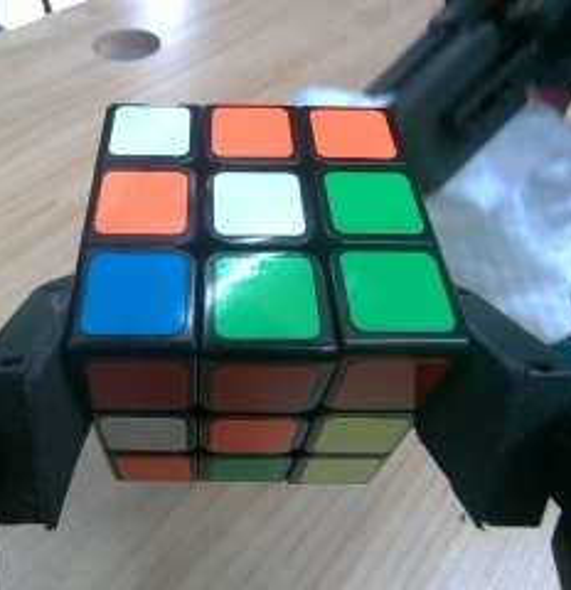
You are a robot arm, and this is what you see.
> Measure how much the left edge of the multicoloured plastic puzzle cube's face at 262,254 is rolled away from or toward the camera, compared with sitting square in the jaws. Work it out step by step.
Normal (right, down, forward): (0.15, -0.59, -0.80)
Line between the fingertips: (0.99, 0.00, 0.16)
Result: toward by 1 degree
